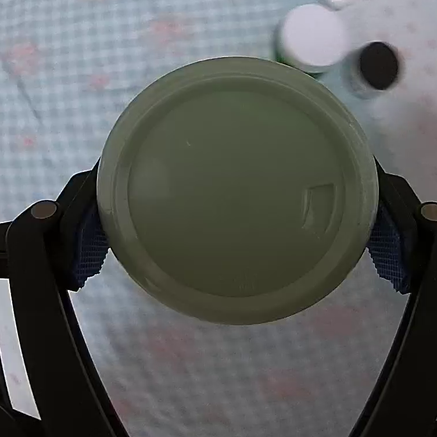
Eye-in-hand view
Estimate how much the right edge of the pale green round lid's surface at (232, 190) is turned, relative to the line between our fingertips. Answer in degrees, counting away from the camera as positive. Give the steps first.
Normal (right, down, forward): (-0.03, 0.16, -0.99)
Line between the fingertips: (1.00, 0.01, -0.04)
Result: 1
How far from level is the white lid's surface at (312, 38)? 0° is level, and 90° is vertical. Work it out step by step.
Normal (right, down, forward): (0.01, 0.04, -1.00)
Up: (0.06, 0.05, -1.00)
Result: 3°
